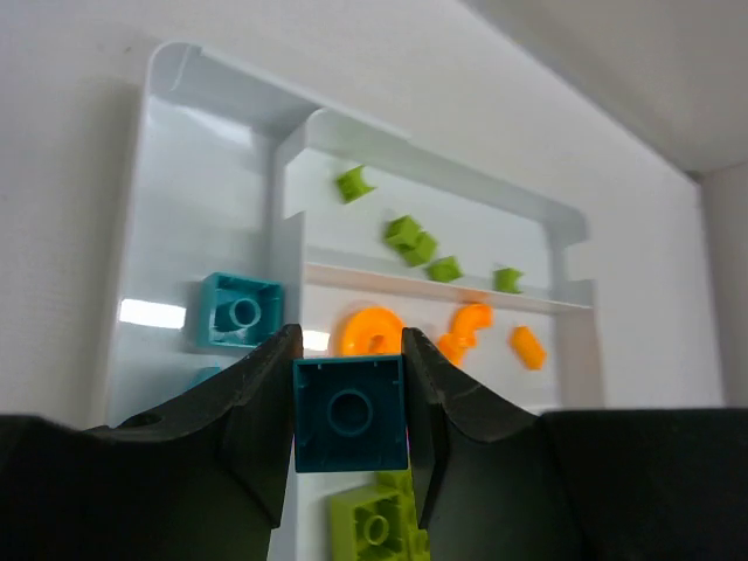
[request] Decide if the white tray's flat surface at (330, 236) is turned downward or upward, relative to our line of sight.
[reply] upward
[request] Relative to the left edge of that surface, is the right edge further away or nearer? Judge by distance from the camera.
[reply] further away
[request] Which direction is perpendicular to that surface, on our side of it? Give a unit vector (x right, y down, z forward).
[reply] [0.58, -0.16, -0.80]
